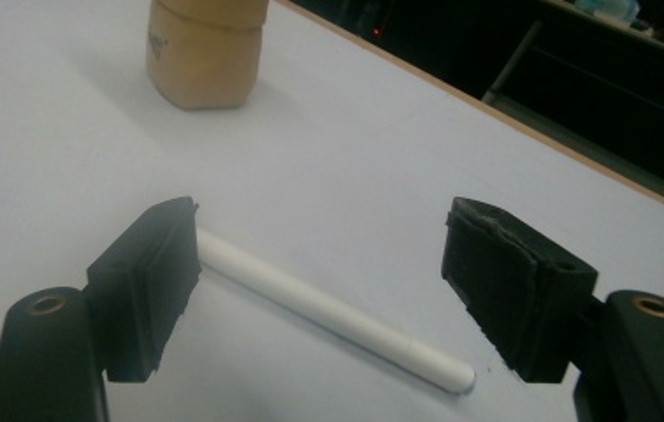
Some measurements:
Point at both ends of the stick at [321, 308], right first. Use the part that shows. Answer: [473, 386] and [190, 240]
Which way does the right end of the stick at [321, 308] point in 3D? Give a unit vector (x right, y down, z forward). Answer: (0.90, 0.44, -0.04)
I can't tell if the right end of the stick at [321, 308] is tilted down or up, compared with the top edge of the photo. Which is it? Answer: Down.
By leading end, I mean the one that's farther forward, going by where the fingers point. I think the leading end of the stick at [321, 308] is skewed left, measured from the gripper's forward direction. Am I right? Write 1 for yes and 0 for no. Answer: 1
